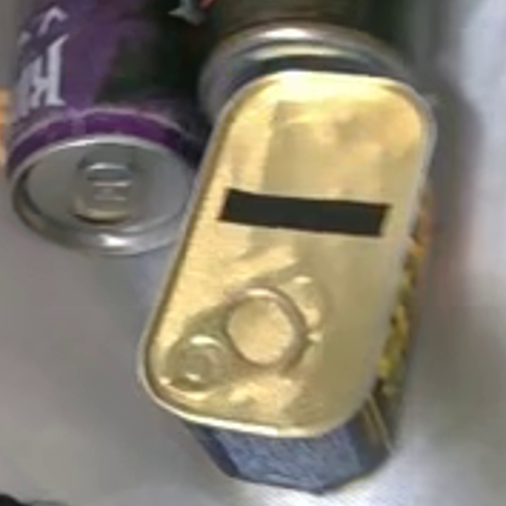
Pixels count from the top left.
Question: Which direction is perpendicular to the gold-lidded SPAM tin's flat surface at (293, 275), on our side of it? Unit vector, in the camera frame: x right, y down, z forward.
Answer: (-0.16, -0.50, -0.85)

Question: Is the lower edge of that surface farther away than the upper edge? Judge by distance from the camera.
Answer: nope

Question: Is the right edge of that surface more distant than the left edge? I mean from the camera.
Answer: nope

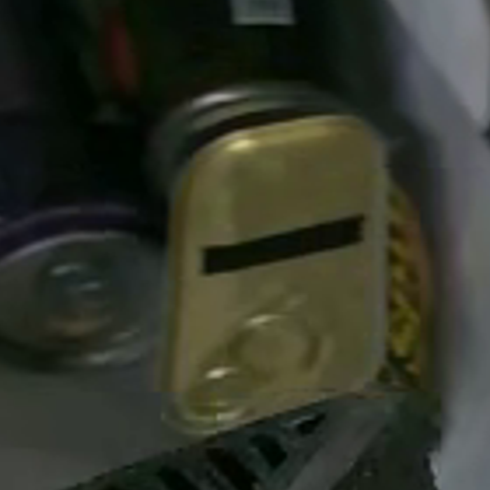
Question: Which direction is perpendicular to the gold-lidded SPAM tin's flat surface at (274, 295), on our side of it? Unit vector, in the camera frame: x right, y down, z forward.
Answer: (-0.38, -0.59, -0.71)

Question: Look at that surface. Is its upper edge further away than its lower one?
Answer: yep

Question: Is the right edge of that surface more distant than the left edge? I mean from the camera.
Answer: nope

